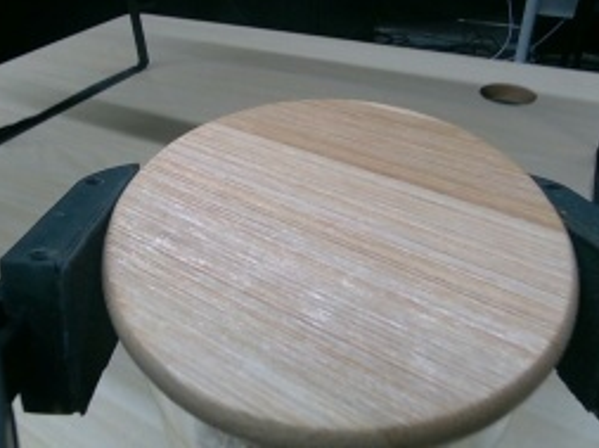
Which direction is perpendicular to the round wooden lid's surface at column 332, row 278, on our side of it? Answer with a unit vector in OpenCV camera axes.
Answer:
[-0.01, -0.70, -0.72]
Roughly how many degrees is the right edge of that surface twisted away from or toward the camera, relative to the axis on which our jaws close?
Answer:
toward by 3°
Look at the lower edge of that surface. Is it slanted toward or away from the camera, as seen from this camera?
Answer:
toward
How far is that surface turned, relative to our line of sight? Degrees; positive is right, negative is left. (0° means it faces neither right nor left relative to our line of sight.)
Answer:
3
